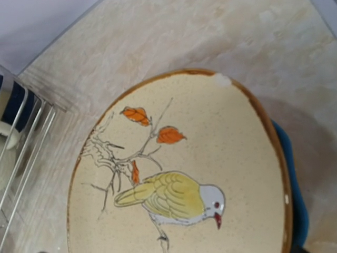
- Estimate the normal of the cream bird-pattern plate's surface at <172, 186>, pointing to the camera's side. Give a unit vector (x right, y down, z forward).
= x=-0.65, y=-0.26, z=-0.72
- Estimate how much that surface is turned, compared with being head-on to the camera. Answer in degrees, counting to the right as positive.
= -40
